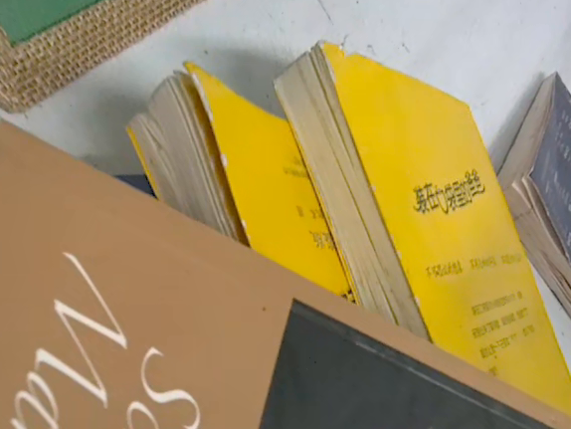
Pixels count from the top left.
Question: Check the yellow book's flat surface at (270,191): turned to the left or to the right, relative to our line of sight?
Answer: Right

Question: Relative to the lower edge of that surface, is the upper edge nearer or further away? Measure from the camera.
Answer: Further away

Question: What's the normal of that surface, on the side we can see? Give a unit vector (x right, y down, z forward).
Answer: (0.81, -0.39, -0.44)

